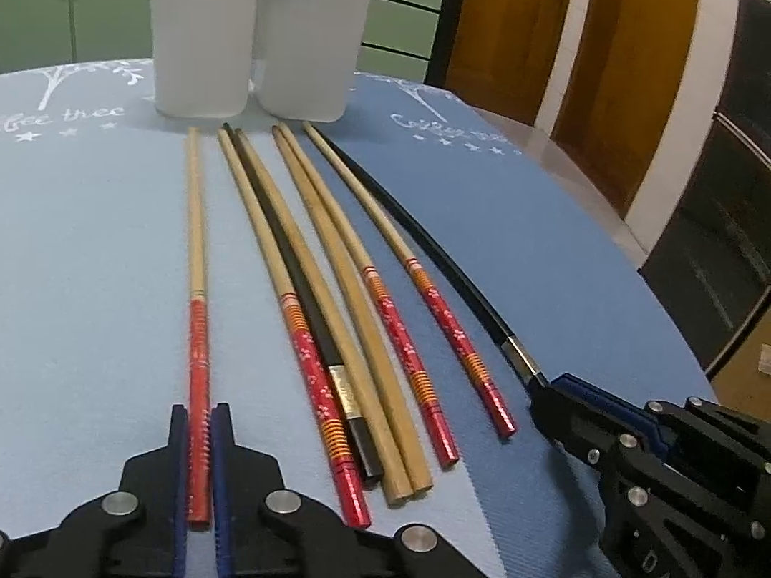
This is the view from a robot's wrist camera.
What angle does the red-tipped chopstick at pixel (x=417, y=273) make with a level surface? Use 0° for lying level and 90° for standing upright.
1 degree

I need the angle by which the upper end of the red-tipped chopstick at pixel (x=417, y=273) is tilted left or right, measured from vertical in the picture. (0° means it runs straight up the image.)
33 degrees left

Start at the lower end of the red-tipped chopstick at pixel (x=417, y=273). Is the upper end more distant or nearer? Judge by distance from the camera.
more distant

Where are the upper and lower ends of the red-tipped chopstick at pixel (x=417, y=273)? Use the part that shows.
(x=303, y=123) and (x=509, y=436)

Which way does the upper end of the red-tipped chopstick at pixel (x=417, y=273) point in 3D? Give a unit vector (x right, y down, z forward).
x=-0.42, y=-0.70, z=0.58

